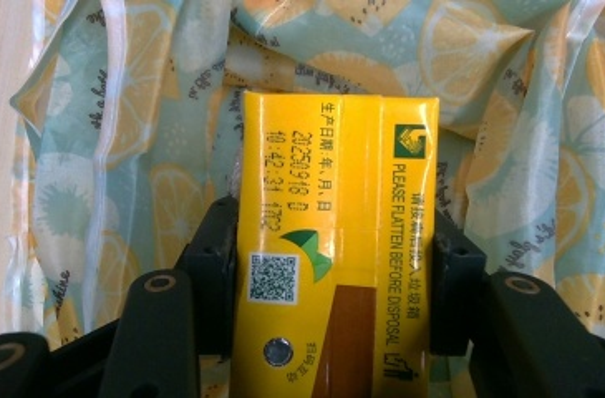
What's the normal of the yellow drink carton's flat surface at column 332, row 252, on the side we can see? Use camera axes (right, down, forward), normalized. (0.05, -0.02, -1.00)
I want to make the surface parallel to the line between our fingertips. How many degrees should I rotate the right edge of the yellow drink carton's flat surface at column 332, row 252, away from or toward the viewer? Turn it toward the viewer by 1 degree
